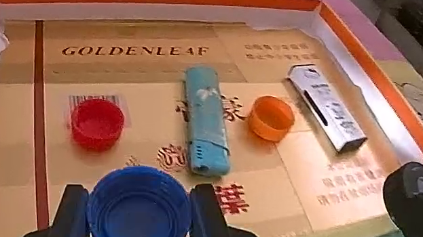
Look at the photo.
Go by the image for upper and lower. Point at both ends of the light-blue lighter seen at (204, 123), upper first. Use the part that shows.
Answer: (200, 66) and (208, 180)
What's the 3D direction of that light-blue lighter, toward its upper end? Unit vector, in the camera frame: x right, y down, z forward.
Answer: x=-0.07, y=-0.77, z=0.63
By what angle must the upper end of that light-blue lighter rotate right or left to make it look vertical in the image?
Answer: turn it 4 degrees right
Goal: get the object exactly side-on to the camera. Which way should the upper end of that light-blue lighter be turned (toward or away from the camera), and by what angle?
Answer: turn it 39 degrees toward the camera
